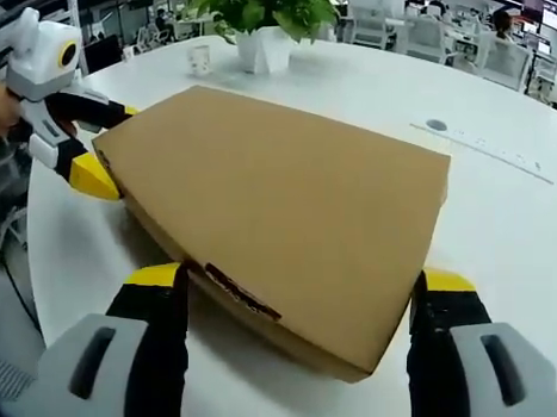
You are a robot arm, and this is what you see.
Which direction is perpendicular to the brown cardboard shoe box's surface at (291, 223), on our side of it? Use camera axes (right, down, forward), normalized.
[-0.08, -0.68, -0.73]

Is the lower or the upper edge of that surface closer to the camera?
The lower edge.

